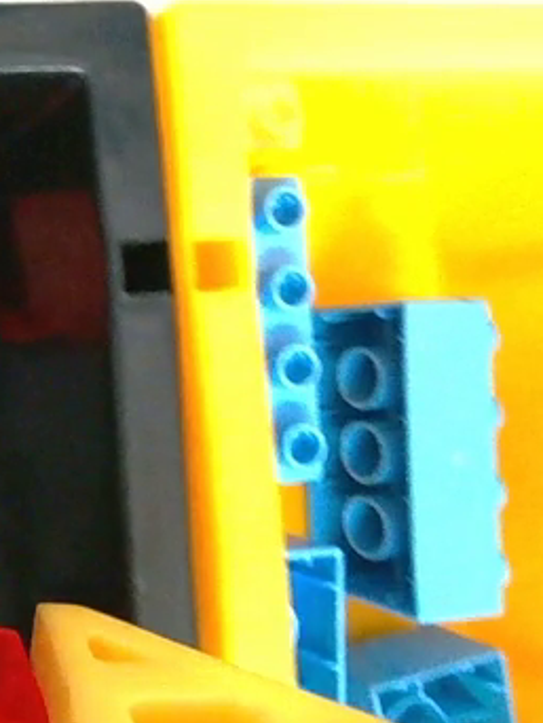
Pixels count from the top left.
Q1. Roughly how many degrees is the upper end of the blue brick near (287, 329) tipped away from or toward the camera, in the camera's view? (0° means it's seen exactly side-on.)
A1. 2 deg toward the camera

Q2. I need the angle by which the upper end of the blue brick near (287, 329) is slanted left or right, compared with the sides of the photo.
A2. 5 deg left

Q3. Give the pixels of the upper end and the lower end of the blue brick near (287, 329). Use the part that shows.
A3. (273, 176) and (301, 483)

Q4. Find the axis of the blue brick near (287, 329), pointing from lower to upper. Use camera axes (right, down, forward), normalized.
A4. [-0.08, -0.99, -0.07]

